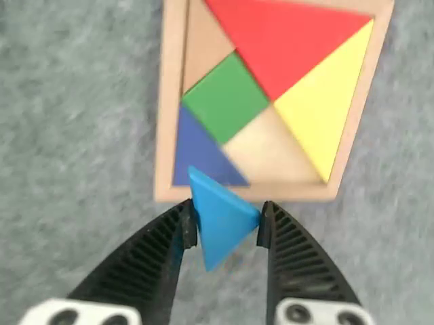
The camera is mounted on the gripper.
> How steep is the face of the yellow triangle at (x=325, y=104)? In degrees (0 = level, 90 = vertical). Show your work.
Normal (right, down, forward): (0.26, 0.42, -0.87)
Up: (0.30, 0.42, -0.86)
Result: 2°
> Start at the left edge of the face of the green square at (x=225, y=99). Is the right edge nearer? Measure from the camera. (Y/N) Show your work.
Normal (right, down, forward): (0.30, 0.42, -0.86)
Result: N
